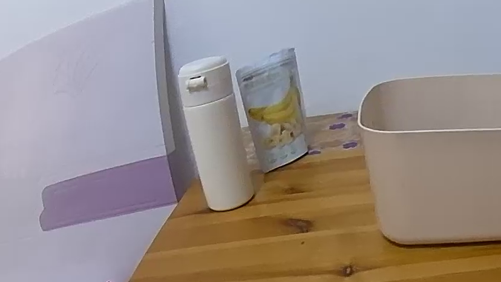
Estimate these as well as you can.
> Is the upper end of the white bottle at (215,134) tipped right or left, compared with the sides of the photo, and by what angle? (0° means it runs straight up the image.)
12° left
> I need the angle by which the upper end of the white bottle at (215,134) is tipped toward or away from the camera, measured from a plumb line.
1° toward the camera
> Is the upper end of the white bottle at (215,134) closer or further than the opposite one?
closer
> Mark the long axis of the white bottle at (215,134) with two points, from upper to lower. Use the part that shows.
(201,59) and (233,208)
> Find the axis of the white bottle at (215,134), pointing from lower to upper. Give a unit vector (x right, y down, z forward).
x=-0.21, y=-0.93, z=-0.31
